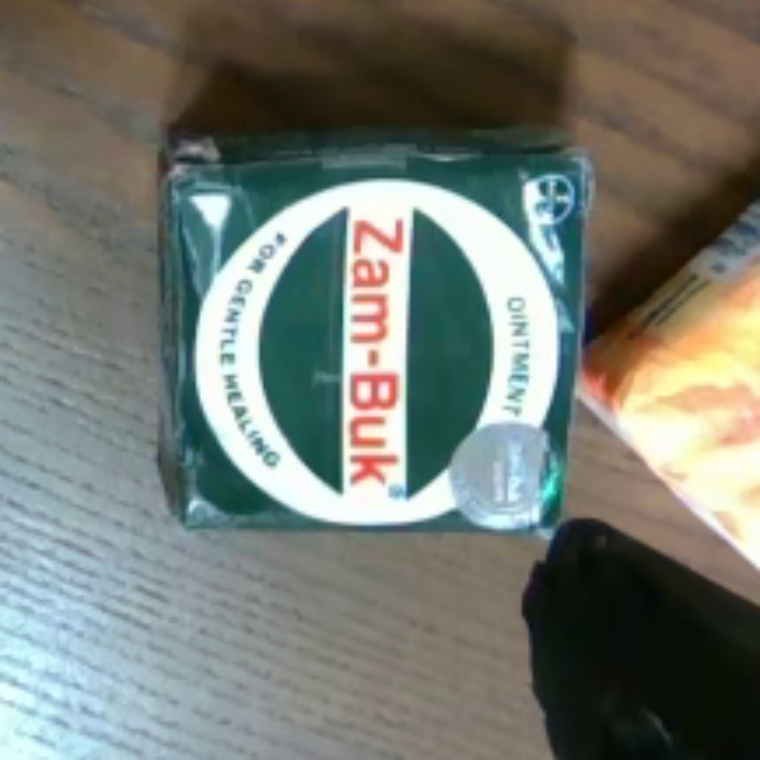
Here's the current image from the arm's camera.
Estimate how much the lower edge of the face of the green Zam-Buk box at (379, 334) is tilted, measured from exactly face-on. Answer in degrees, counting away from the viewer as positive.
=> 17
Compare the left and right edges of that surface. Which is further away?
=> the right edge
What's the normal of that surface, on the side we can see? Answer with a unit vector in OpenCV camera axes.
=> x=0.22, y=0.32, z=-0.92
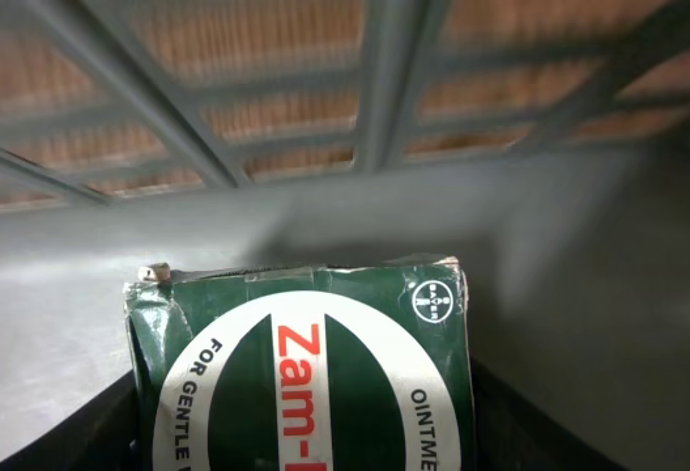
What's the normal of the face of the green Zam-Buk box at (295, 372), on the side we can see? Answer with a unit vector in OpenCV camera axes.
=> x=0.04, y=-0.04, z=-1.00
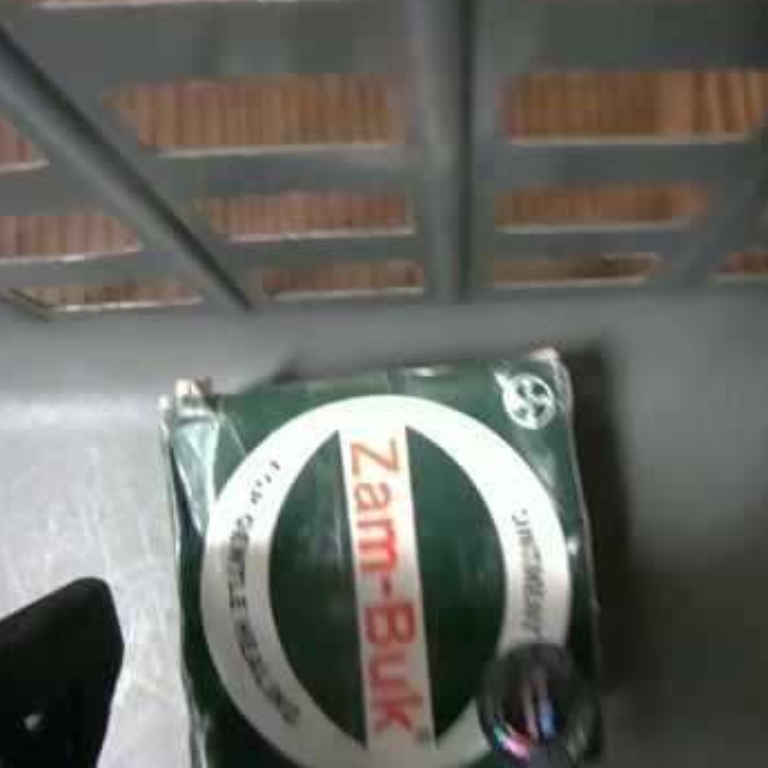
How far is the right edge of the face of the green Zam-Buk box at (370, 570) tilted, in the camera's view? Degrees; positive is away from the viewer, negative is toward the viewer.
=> -5
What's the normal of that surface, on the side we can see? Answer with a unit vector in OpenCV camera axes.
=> x=-0.08, y=-0.10, z=-0.99
